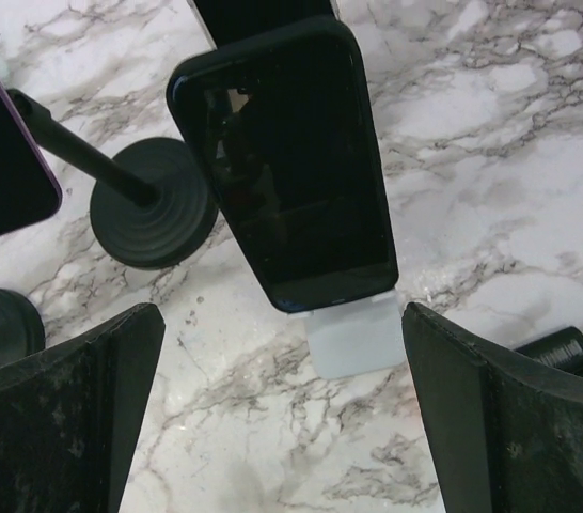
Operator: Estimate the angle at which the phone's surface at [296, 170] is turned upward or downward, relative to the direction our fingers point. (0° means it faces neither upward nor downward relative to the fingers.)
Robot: 5 degrees up
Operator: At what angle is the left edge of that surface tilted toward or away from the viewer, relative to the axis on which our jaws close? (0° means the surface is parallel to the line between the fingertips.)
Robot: 3 degrees toward
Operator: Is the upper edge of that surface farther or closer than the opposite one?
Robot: closer
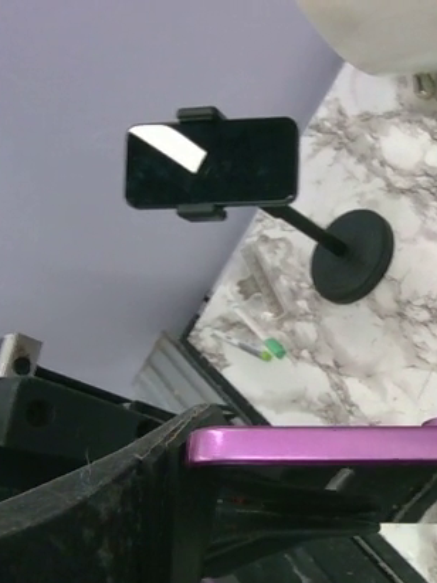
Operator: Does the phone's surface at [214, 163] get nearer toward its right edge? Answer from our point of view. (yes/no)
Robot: yes
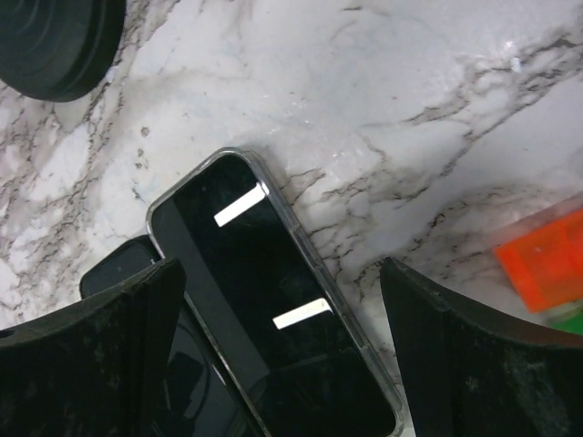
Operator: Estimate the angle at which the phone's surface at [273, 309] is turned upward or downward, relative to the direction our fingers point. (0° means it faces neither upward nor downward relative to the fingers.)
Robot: 37 degrees up
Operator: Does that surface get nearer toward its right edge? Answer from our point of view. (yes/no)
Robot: yes
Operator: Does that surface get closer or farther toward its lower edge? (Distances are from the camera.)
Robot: farther
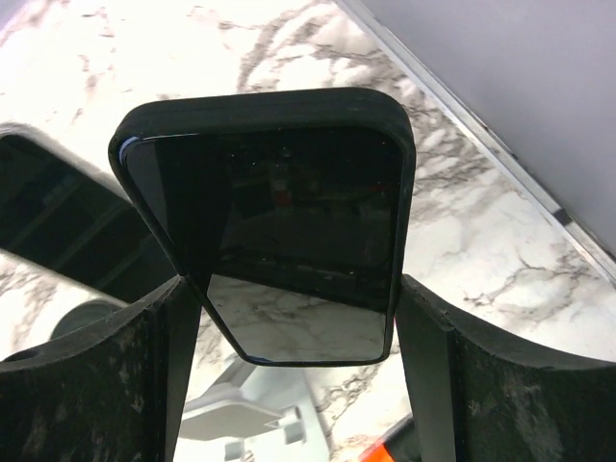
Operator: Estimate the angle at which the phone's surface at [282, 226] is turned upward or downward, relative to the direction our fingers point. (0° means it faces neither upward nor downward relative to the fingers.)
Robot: 1 degree down
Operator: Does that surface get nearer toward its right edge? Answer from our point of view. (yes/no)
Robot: yes
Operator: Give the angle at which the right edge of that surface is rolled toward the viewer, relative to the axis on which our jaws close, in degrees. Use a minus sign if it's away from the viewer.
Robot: 4
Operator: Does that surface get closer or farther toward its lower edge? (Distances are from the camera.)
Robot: farther
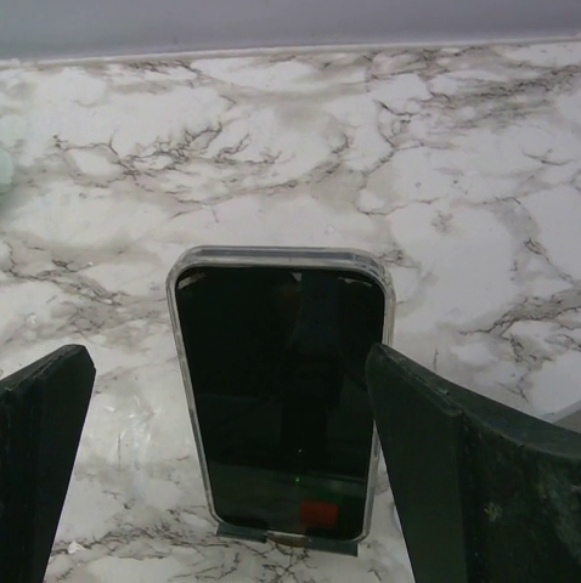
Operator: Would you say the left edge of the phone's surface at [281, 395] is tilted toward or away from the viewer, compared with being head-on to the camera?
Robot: away
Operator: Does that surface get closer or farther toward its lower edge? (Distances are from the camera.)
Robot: farther
